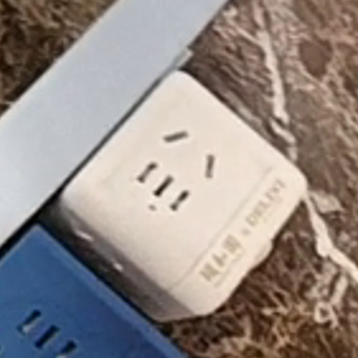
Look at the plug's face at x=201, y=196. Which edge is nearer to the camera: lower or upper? Lower.
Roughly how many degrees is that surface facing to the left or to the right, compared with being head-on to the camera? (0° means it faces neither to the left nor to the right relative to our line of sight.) 19° right.
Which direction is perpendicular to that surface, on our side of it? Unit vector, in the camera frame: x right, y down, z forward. (0.29, -0.22, -0.93)
